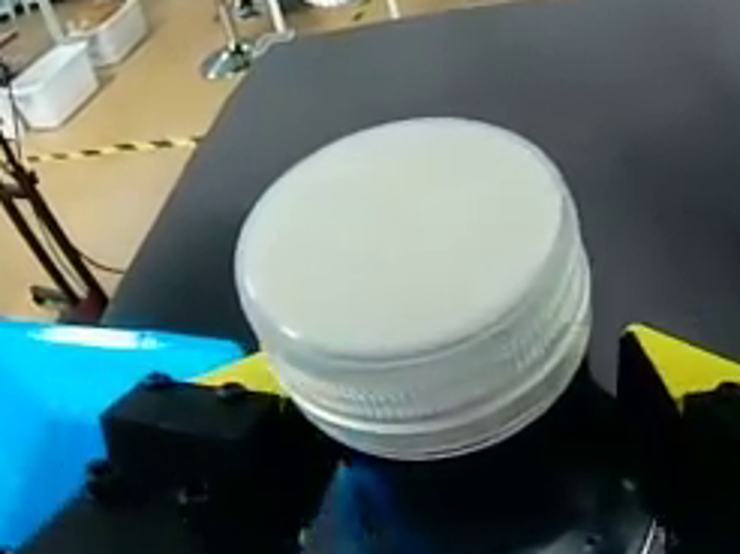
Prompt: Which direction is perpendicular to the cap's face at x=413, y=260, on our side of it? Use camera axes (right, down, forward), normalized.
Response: (-0.26, -0.54, -0.80)

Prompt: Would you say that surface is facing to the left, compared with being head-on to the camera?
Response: Yes

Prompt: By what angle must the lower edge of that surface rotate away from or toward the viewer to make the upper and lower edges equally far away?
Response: Turn it 35 degrees away from the viewer

